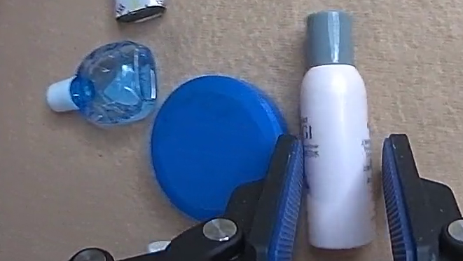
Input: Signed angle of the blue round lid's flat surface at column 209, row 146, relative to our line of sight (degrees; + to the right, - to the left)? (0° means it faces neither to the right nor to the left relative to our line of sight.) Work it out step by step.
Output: Normal (right, down, forward): x=-0.42, y=0.03, z=-0.91
Result: -28
